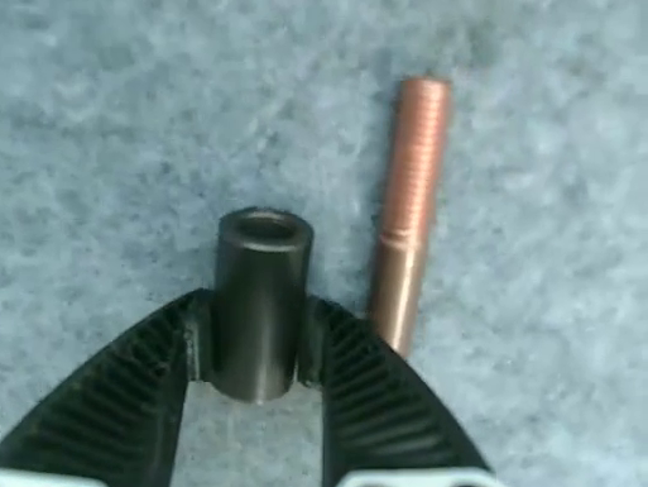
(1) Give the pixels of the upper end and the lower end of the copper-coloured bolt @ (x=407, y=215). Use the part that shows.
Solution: (x=427, y=77) and (x=388, y=353)
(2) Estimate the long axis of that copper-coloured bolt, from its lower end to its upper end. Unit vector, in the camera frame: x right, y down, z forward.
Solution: x=0.07, y=-0.87, z=-0.50
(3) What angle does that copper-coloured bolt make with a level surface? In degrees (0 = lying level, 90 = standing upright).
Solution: 3 degrees.
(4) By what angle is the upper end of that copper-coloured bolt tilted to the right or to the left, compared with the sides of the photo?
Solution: Right by 8 degrees.
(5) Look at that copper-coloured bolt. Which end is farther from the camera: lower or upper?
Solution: Lower.
